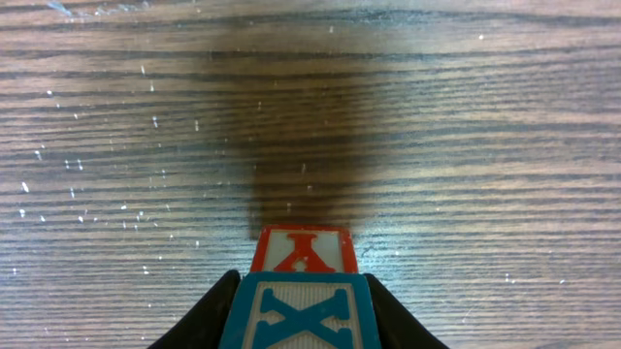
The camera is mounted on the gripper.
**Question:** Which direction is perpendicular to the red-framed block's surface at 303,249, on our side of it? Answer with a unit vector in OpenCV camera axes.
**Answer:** (0.02, -0.94, -0.33)

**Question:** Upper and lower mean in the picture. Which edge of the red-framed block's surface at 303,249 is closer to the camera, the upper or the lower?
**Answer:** The lower edge.

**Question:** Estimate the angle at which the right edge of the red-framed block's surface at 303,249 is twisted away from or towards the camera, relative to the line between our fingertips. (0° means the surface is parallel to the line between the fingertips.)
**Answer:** Away from the camera by 1°.

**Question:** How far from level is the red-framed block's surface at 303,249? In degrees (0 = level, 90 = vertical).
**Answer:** 88°.

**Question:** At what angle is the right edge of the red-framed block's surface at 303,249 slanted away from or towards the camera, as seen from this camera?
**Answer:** Away from the camera by 1°.

